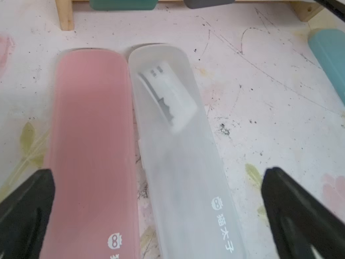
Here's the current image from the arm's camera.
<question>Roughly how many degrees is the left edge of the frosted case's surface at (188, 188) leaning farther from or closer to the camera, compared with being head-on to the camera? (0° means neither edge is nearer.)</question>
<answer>closer by 19°</answer>
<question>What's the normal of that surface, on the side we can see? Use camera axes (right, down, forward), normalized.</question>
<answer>(0.26, -0.23, -0.94)</answer>
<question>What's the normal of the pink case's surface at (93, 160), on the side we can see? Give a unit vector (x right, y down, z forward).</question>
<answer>(0.31, -0.23, -0.92)</answer>
